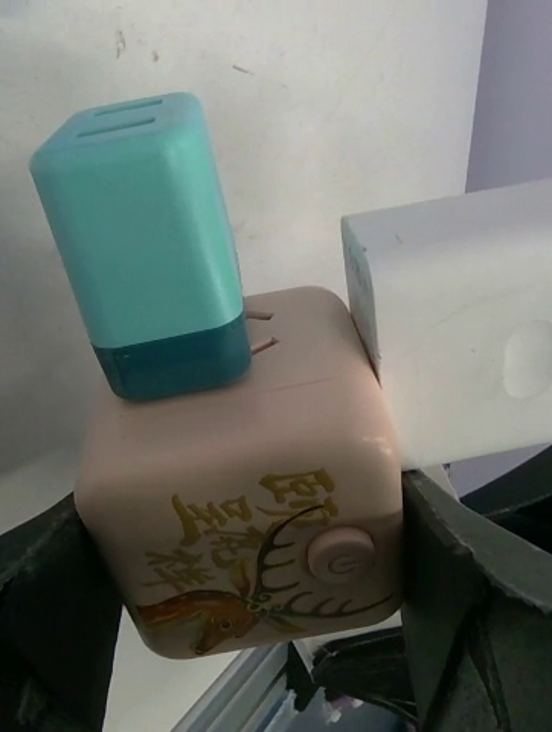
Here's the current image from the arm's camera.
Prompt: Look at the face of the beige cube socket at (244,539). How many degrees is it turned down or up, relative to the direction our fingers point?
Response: Up by 20 degrees

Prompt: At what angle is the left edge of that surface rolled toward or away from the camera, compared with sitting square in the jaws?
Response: Toward by 5 degrees

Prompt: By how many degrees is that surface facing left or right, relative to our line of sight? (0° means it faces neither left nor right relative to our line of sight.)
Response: Right by 2 degrees

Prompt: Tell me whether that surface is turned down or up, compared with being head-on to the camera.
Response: Down

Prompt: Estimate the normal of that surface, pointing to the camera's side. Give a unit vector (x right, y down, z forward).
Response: x=0.06, y=0.47, z=-0.88

